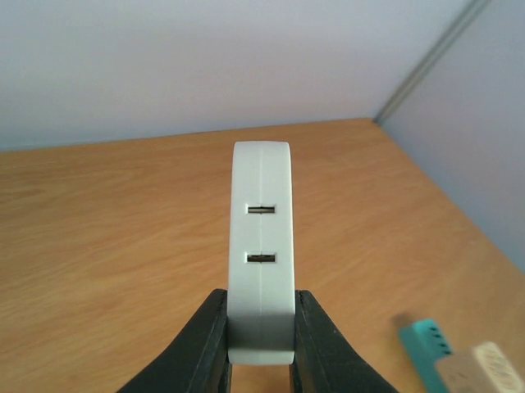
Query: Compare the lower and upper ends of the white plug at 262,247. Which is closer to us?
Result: lower
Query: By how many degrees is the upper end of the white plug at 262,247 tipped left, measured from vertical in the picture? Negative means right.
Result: -1
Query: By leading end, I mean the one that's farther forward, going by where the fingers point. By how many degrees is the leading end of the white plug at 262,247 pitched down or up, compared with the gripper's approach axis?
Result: up by 44 deg
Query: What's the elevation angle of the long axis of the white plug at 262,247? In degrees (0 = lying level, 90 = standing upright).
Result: 21 deg
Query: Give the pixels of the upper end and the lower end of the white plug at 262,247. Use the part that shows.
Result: 264,141 and 260,365
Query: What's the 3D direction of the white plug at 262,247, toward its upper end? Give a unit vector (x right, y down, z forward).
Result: [0.02, -0.94, 0.33]
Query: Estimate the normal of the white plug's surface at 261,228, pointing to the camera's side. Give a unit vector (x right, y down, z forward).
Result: [0.09, -0.35, -0.93]
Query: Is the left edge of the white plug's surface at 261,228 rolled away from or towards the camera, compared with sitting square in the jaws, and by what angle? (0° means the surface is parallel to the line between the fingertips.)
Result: towards by 5 deg
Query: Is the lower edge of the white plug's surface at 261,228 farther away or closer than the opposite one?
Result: closer
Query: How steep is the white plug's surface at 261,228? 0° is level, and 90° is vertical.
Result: 28 deg
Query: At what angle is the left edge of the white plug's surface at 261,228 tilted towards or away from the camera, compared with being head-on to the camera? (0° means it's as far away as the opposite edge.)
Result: towards by 5 deg
